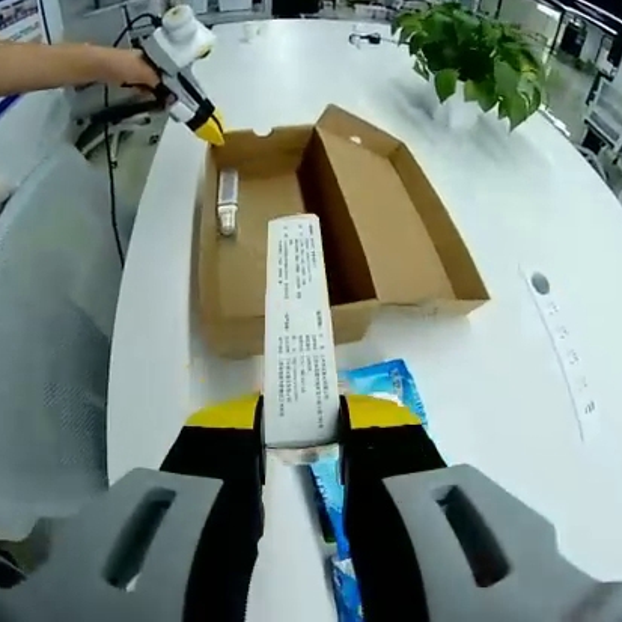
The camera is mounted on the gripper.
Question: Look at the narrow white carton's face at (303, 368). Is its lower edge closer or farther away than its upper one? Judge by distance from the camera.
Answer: Closer

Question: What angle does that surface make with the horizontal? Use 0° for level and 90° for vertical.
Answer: 6 deg

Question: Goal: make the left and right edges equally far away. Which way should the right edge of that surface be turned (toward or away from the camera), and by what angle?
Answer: Turn it 4 deg away from the camera

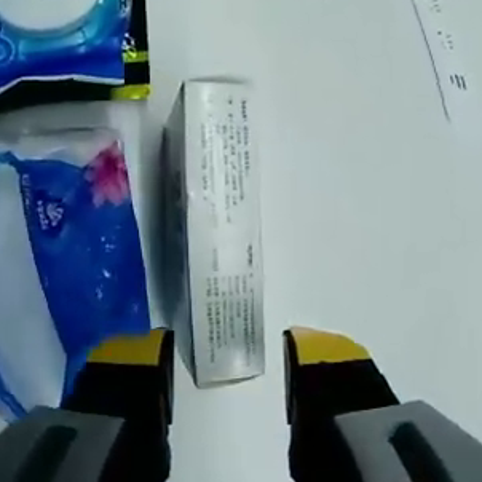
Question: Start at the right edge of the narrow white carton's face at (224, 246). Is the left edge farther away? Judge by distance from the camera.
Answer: No

